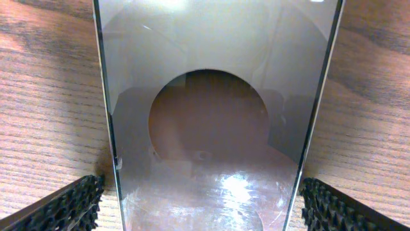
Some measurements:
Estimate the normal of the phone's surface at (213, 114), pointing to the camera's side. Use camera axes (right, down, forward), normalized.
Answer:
x=-0.01, y=0.31, z=-0.95
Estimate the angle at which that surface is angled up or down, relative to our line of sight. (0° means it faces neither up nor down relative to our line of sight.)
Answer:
18 degrees down
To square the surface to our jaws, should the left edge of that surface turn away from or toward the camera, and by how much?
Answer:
0 degrees
